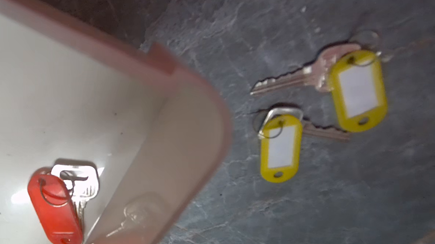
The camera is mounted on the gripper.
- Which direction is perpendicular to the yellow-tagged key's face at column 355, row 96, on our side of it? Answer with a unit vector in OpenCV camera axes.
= (0.26, 0.39, -0.88)
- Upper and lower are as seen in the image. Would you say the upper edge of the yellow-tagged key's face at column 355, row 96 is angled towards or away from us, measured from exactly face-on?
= towards
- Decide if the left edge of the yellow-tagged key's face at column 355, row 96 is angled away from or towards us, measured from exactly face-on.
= towards
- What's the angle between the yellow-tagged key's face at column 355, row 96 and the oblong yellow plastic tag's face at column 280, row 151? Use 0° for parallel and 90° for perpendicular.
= 4 degrees
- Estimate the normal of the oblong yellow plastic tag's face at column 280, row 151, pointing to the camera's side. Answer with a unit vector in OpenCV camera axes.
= (0.19, 0.40, -0.90)
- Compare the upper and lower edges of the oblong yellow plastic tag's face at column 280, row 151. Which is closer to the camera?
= upper
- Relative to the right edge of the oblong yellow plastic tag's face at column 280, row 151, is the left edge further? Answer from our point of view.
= no
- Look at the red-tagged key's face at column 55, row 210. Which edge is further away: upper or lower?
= lower
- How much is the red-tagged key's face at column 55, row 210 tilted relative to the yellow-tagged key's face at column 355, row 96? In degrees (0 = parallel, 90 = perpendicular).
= 3 degrees
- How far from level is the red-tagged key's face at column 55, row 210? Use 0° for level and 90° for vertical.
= 1 degree
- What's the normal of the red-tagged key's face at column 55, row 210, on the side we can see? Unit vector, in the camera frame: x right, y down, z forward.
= (0.25, 0.34, -0.91)
